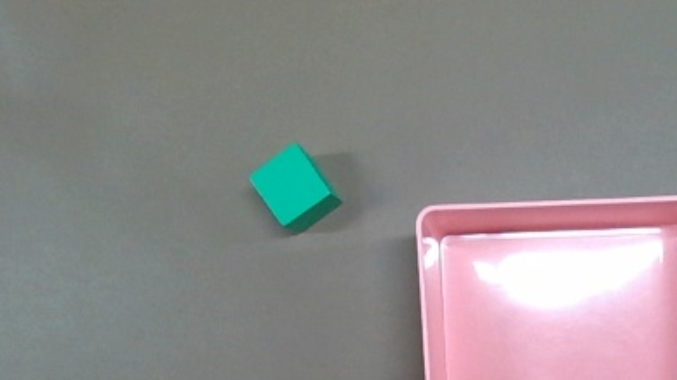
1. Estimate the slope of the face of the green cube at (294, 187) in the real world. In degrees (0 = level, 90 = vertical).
2°.
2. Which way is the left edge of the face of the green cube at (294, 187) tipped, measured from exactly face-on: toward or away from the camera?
Away from the camera.
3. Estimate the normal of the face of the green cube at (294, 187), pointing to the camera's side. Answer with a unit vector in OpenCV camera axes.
(-0.20, -0.12, -0.97)
